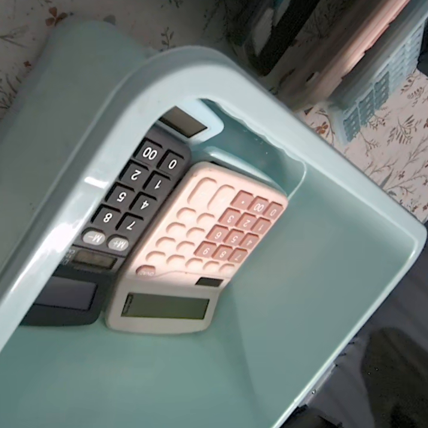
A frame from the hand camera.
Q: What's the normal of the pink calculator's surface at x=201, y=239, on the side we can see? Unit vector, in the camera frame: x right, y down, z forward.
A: x=0.49, y=0.65, z=-0.58
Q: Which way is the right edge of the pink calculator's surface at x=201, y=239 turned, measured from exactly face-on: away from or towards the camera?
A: away
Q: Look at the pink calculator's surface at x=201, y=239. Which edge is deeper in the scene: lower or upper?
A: lower
